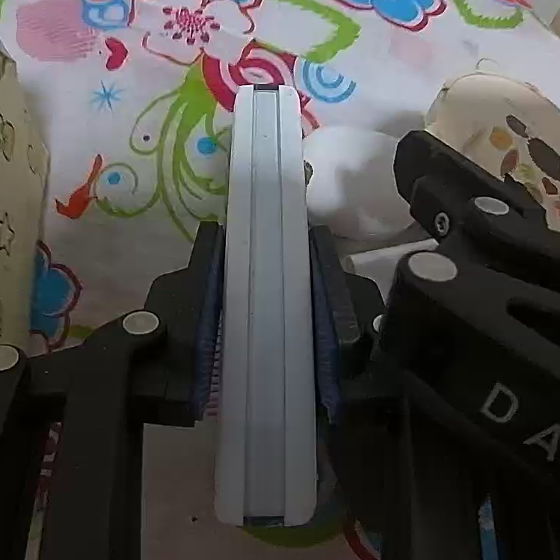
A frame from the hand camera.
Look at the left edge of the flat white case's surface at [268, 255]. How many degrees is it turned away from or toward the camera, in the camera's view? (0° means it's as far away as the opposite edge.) 3 degrees away
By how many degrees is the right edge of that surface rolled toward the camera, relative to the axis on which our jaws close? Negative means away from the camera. 4
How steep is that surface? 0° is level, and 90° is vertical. 11 degrees
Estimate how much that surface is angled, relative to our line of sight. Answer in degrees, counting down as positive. -27
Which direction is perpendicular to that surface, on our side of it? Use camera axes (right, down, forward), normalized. [-0.02, -0.41, -0.91]
